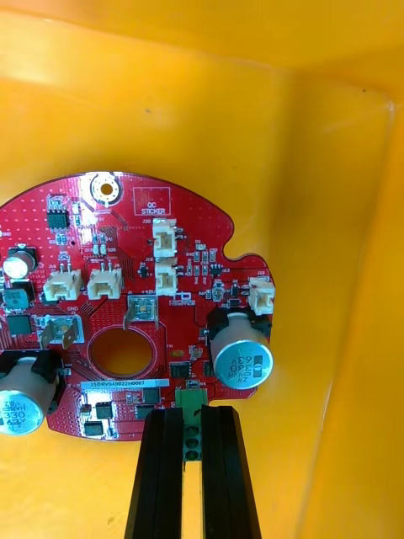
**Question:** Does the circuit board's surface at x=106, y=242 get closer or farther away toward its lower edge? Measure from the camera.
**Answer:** farther away

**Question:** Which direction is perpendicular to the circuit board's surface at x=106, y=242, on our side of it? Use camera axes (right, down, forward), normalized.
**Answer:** (0.15, 0.29, -0.94)

